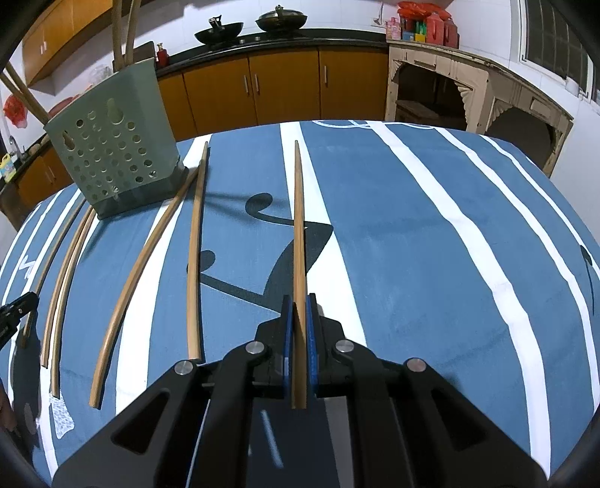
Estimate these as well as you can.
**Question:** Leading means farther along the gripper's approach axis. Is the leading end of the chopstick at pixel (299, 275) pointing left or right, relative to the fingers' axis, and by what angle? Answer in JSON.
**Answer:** {"direction": "left", "degrees": 1}

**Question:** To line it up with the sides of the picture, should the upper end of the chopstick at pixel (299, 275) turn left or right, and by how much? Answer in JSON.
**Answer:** {"turn": "right", "degrees": 1}

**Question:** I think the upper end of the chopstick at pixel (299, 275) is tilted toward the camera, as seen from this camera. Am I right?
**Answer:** No.

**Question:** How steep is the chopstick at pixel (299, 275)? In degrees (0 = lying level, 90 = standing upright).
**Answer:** 2°.

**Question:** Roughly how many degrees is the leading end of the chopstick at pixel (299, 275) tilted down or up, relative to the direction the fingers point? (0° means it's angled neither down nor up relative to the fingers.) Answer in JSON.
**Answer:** {"direction": "up", "degrees": 33}

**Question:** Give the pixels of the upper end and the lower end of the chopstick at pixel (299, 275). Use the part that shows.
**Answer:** (297, 140) and (301, 408)

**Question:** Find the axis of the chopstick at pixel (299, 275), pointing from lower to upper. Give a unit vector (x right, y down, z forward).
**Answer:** [-0.01, -0.74, 0.67]

